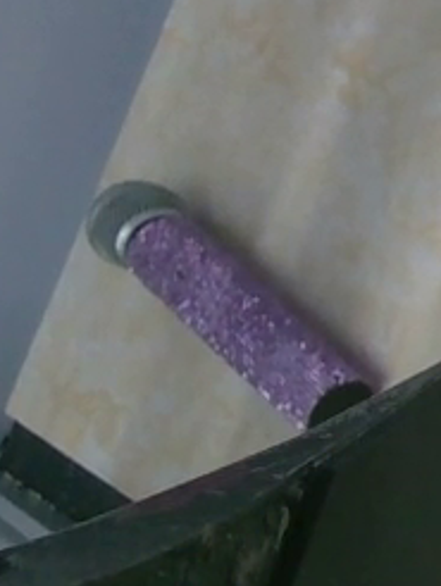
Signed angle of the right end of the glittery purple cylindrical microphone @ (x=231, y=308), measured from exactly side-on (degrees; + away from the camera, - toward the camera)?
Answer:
-50
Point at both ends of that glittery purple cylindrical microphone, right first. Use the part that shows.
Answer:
(x=347, y=416) and (x=105, y=189)
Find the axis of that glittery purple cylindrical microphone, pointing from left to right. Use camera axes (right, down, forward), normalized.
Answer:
(0.44, 0.47, -0.77)
